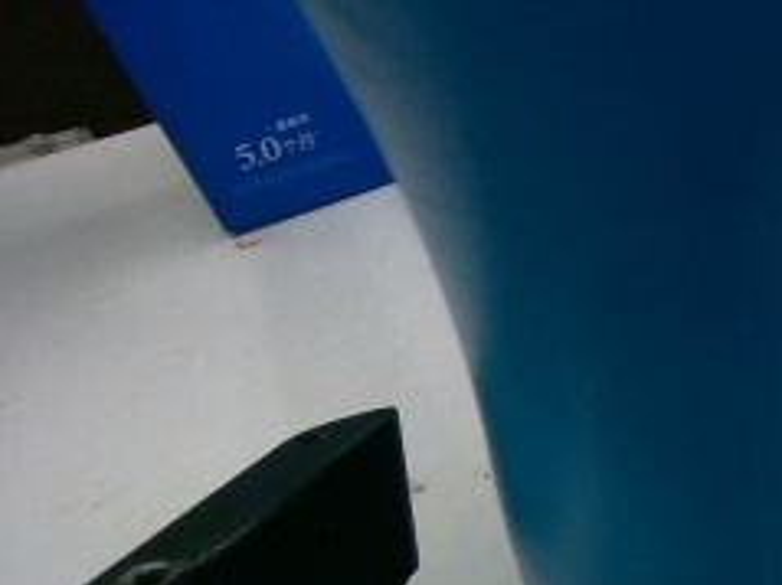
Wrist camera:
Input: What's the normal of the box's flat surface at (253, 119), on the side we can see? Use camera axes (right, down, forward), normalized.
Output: x=0.21, y=0.42, z=-0.88
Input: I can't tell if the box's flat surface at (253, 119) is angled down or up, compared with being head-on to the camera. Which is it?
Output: down
